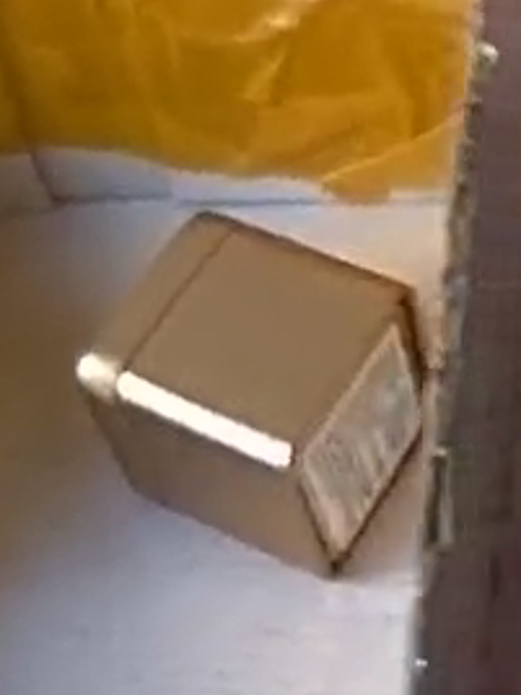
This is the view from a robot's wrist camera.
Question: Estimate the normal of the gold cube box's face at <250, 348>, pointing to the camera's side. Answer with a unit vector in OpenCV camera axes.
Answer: (-0.22, -0.54, -0.81)

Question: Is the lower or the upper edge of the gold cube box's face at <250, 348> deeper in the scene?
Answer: the upper edge

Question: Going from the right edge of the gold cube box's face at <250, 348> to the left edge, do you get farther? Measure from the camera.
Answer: yep

